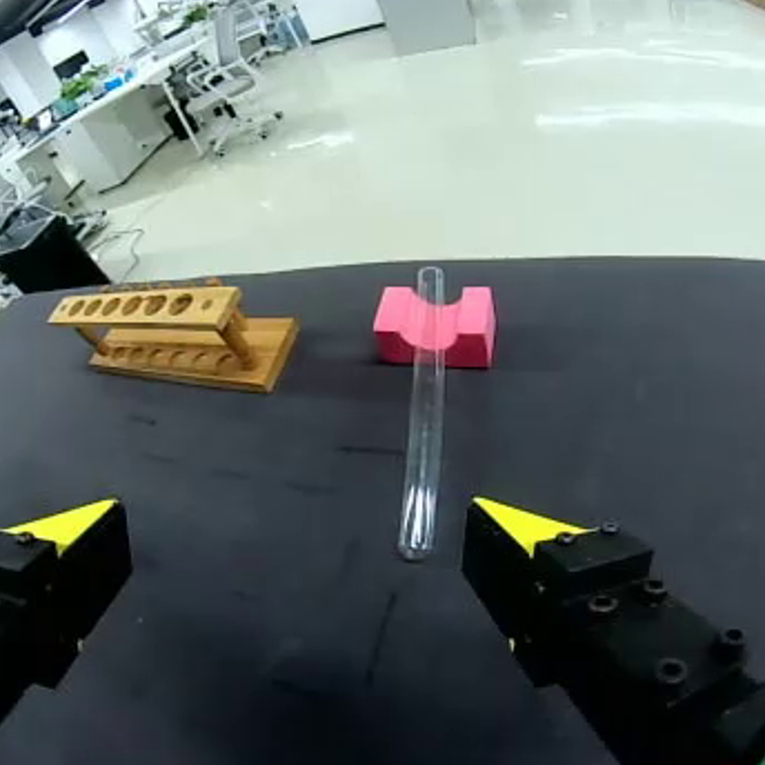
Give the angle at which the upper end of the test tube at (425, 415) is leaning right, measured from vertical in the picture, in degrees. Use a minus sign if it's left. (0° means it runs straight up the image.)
3
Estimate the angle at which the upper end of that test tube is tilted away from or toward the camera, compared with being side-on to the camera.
21° away from the camera
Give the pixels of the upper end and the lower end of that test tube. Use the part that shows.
(428, 267) and (415, 561)
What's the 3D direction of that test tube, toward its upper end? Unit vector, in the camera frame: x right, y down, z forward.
[0.06, -0.92, 0.38]
